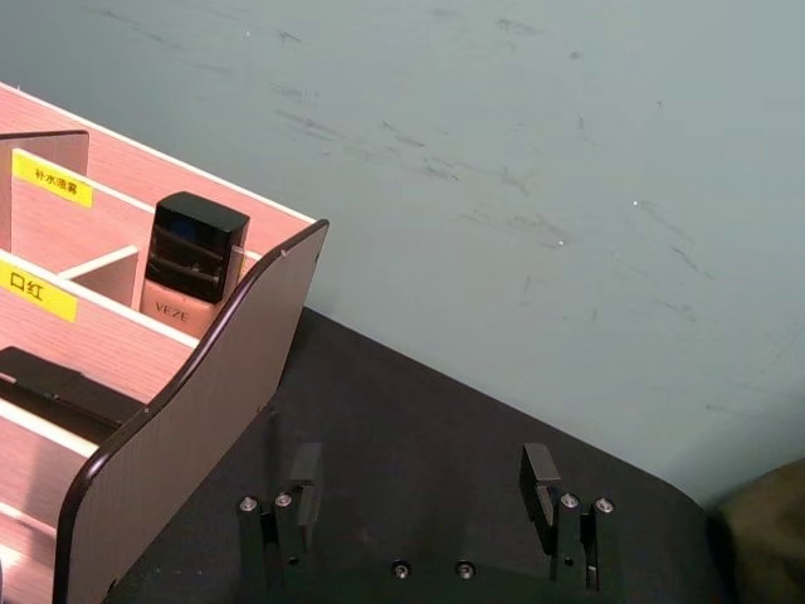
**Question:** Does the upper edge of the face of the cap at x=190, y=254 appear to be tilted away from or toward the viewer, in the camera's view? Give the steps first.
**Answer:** Normal (right, down, forward): (-0.06, 0.43, -0.90)
Result: Toward the viewer

